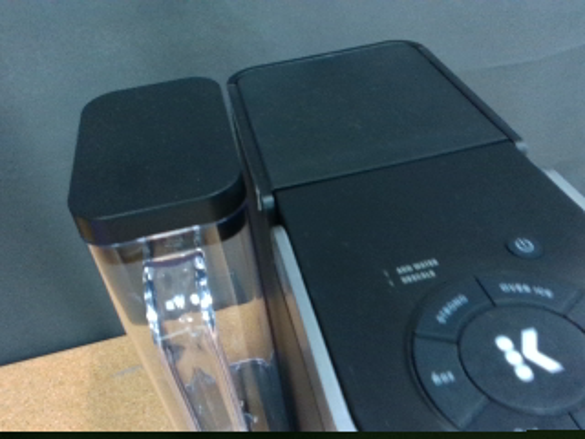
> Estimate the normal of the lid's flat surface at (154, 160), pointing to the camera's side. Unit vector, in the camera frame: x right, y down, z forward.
x=-0.10, y=-0.75, z=-0.65
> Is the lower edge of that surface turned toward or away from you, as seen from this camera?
Toward me.
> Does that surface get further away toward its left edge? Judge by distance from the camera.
Yes.
